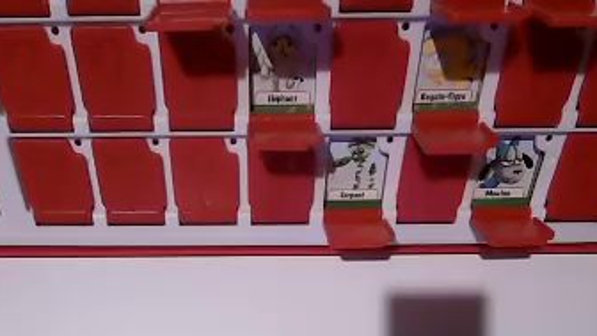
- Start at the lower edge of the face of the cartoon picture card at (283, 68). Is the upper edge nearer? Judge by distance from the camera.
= yes
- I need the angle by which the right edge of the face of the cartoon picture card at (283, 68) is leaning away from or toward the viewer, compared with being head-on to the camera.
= 1 deg away from the viewer
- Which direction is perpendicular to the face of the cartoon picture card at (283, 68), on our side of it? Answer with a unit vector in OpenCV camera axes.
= x=0.03, y=0.39, z=-0.92
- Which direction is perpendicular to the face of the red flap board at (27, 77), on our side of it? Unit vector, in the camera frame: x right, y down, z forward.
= x=0.09, y=0.40, z=-0.91
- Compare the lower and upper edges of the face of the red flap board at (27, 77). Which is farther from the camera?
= the lower edge
